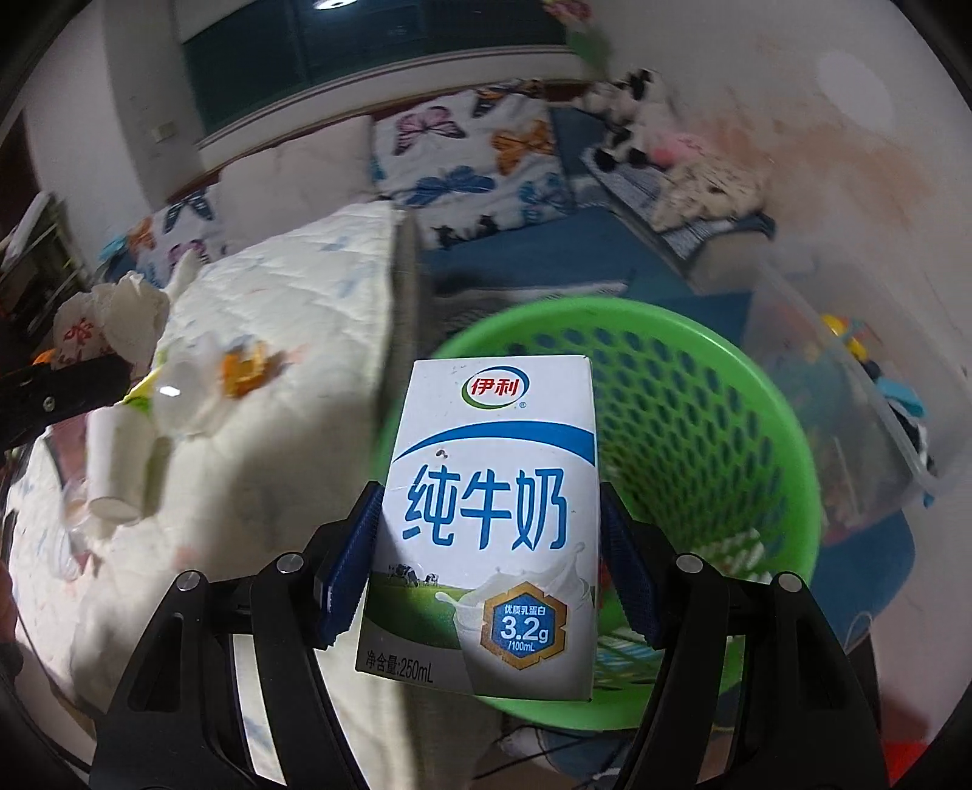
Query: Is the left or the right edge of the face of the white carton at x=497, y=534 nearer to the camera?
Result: the right edge
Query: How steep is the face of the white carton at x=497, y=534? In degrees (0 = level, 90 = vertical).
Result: 7 deg
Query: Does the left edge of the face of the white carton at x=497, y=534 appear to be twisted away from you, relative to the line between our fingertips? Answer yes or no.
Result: yes
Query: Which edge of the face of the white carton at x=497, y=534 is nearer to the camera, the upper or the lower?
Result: the lower edge
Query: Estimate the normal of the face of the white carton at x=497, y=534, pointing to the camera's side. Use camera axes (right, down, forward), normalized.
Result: x=-0.18, y=-0.55, z=-0.82
